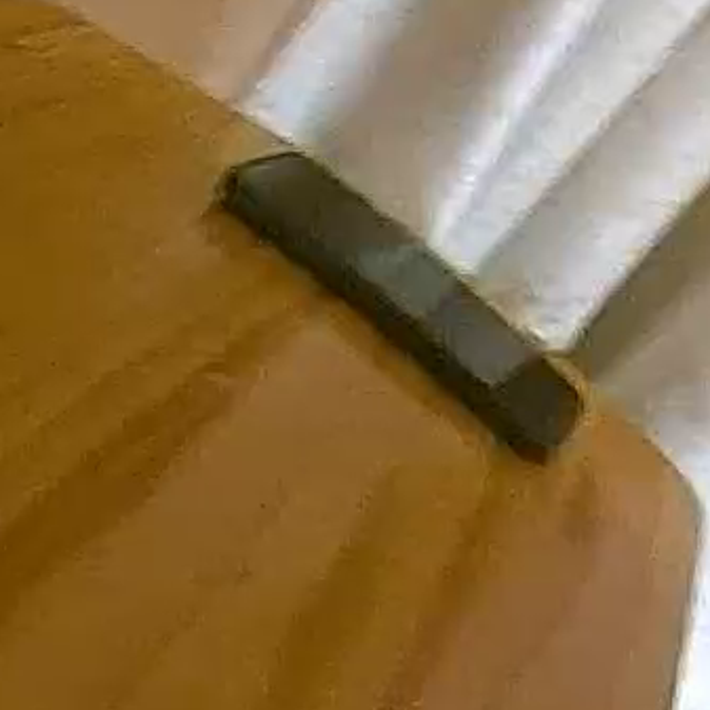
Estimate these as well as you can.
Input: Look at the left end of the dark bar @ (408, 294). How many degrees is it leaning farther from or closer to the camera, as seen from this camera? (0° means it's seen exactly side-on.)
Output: 5° farther
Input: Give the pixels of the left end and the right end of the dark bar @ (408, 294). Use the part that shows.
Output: (237, 158) and (568, 444)
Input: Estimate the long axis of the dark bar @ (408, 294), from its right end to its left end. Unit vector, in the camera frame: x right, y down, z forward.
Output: [-0.74, -0.67, 0.09]
